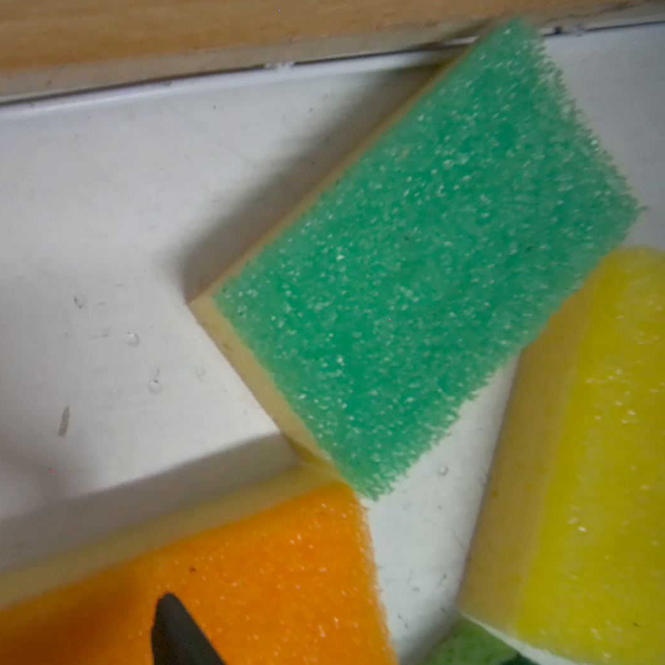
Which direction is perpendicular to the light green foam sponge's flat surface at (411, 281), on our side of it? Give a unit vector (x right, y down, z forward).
[0.65, -0.06, -0.75]

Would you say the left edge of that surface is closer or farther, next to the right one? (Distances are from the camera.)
Closer

